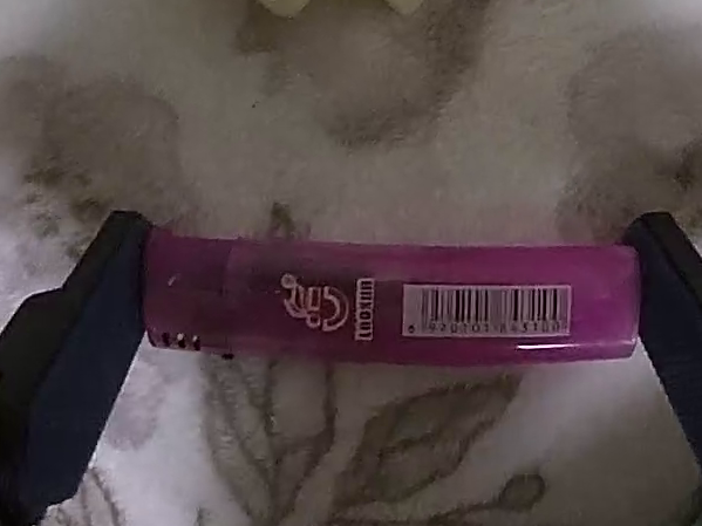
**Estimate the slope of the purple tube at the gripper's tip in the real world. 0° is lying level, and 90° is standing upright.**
0°

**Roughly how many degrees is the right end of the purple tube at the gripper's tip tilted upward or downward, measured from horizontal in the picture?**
down by 2°

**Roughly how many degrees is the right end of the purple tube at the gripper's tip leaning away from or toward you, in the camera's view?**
toward by 1°

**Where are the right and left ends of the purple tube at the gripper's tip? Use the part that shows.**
x=639, y=305 and x=143, y=285

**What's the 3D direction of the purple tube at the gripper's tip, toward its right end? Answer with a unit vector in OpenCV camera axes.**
[1.00, 0.05, -0.07]

